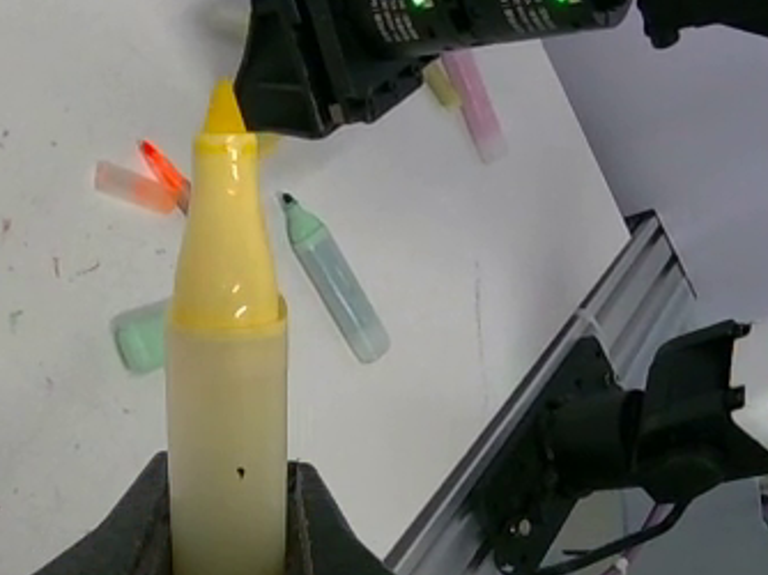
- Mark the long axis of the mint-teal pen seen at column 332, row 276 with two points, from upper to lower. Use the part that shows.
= column 283, row 194 and column 380, row 357
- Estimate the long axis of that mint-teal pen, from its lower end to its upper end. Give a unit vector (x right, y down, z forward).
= x=-0.49, y=-0.84, z=-0.24
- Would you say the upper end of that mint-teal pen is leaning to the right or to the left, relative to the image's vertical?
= Left
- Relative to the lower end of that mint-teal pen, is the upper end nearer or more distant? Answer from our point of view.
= Nearer
